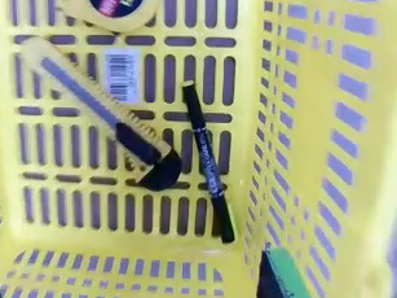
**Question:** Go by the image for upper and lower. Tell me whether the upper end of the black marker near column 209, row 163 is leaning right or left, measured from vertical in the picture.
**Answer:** Left.

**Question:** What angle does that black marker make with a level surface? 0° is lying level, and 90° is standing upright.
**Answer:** 1 degree.

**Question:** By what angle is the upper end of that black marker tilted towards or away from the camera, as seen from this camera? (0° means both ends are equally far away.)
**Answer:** Towards by 22 degrees.

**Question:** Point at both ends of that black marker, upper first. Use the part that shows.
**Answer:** column 186, row 83 and column 229, row 243

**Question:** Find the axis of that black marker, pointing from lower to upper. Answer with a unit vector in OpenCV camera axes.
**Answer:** [-0.25, -0.91, -0.33]

